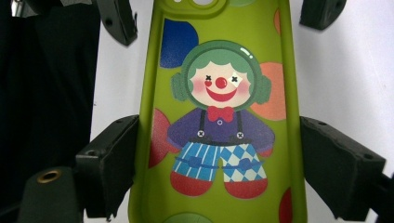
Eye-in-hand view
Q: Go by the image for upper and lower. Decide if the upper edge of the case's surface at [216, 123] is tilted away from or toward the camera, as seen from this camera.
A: Away.
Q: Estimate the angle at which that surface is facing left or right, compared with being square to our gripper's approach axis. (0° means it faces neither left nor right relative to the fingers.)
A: Left by 3°.
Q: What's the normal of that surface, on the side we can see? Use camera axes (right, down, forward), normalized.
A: [-0.03, -0.22, -0.98]
